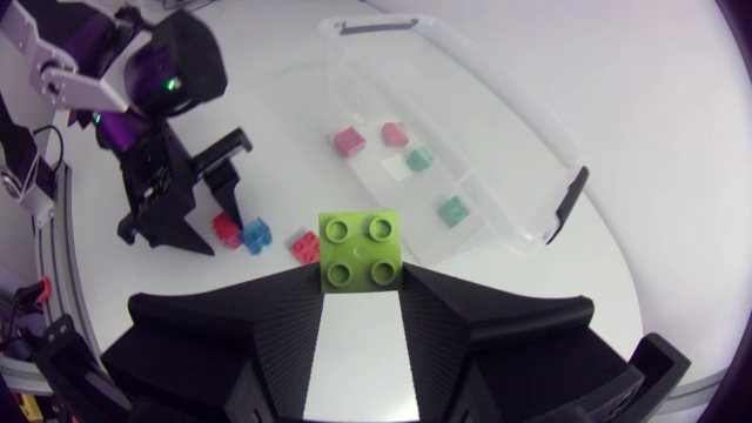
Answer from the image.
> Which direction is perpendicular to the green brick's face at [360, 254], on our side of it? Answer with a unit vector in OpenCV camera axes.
(0.01, -0.10, -0.99)
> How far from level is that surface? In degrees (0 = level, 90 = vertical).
25 degrees
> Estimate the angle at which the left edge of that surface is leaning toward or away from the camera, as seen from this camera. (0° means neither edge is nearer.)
3 degrees away from the camera
